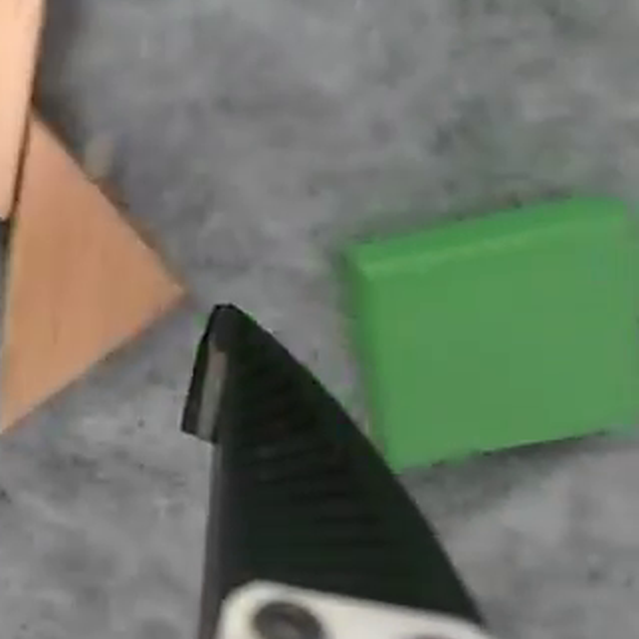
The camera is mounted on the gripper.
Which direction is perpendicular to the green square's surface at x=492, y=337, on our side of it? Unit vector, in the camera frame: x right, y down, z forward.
(0.27, 0.49, -0.83)

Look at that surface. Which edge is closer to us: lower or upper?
the upper edge

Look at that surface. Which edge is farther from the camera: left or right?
the right edge

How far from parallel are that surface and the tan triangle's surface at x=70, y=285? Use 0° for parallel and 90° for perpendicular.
12°

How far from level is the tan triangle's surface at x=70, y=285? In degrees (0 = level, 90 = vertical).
11°

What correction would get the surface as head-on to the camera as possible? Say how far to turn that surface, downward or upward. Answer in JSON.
{"turn": "up", "degrees": 29}

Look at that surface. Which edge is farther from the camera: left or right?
the right edge

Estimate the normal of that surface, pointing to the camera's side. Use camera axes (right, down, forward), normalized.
(0.45, 0.50, -0.74)

